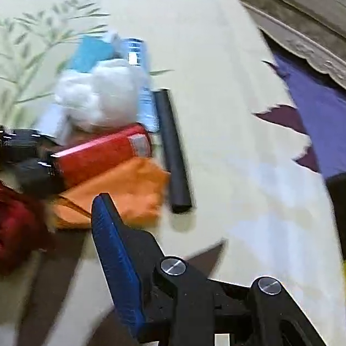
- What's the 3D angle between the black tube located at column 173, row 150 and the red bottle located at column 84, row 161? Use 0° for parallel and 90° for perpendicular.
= 62°.
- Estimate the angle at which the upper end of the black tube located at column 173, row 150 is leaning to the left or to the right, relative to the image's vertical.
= Left by 11°.
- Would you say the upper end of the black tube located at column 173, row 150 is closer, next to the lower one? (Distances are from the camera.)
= No.
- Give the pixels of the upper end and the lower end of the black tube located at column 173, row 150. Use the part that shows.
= column 159, row 89 and column 183, row 212
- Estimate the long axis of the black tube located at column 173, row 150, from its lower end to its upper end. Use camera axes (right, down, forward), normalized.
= (-0.15, -0.80, 0.57)
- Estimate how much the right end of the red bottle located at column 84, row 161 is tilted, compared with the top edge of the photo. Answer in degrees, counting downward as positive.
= -23
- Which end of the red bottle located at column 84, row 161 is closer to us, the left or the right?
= Left.
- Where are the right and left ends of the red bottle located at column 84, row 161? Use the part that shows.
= column 147, row 134 and column 19, row 187
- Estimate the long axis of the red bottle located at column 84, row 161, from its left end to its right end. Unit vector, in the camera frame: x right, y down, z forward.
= (0.79, -0.39, 0.47)
